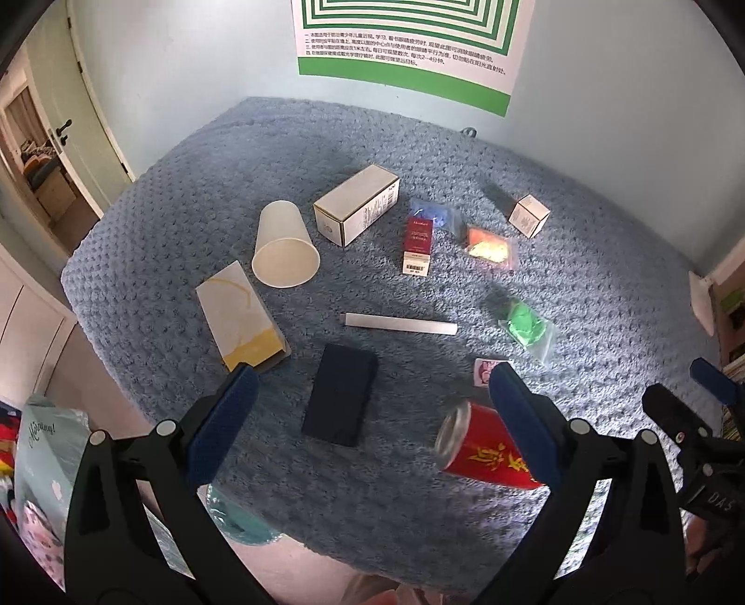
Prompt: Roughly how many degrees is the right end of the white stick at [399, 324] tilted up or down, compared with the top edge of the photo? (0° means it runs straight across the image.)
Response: Down by 5 degrees

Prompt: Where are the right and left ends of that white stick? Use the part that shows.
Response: [457, 329] and [340, 318]

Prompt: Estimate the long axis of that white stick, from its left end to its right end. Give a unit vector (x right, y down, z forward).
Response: (0.99, 0.10, -0.03)

